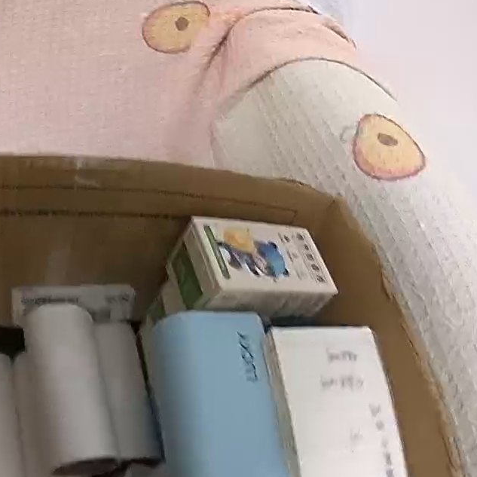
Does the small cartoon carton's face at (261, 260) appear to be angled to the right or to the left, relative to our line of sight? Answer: Right.
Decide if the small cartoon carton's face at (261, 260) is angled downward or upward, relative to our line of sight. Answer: Up.
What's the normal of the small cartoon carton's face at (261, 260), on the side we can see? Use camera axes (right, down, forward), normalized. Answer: (0.44, -0.63, -0.64)
